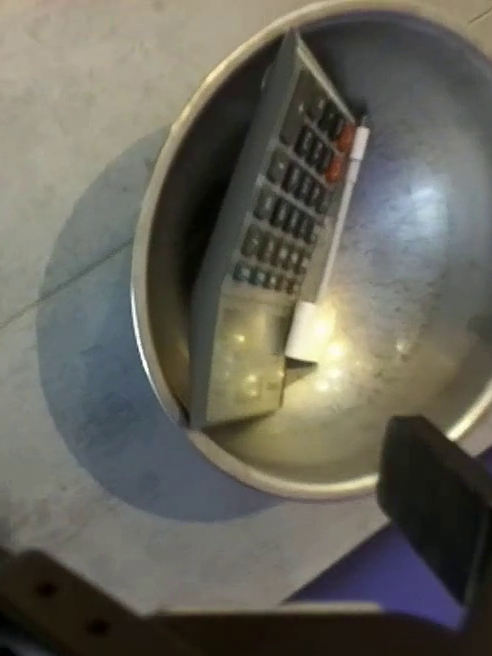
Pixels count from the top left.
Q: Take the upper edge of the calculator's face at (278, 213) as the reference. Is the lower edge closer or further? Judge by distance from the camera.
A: Further
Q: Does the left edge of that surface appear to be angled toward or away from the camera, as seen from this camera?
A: Toward
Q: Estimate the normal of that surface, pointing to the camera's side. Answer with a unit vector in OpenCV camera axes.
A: [0.82, 0.36, -0.44]
